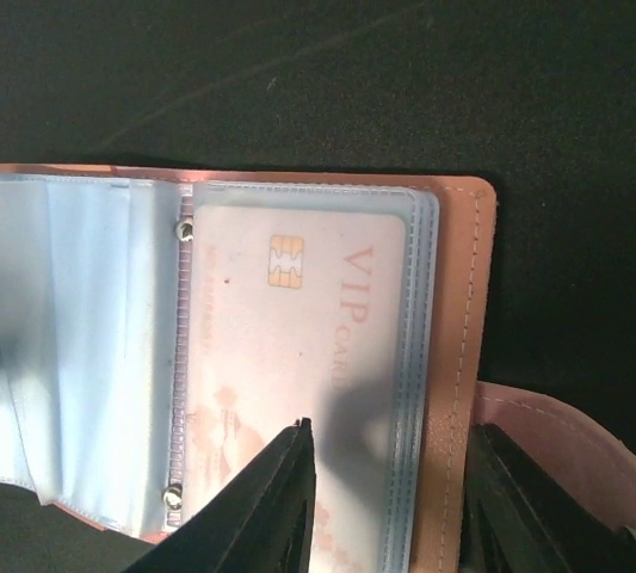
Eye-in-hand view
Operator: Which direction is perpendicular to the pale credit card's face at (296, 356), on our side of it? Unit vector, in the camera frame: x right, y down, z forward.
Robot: (-0.50, 0.05, -0.87)
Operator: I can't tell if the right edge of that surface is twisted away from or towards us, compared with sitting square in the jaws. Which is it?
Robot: towards
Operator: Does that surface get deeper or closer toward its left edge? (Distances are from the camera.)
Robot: deeper
